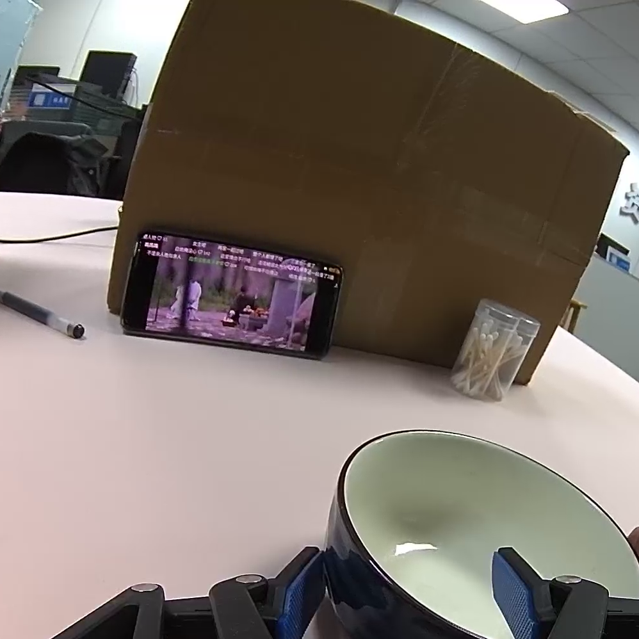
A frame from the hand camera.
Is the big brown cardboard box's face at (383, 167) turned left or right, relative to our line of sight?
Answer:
Right.
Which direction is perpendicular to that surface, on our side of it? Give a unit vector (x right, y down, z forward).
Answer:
(0.18, 0.32, -0.93)
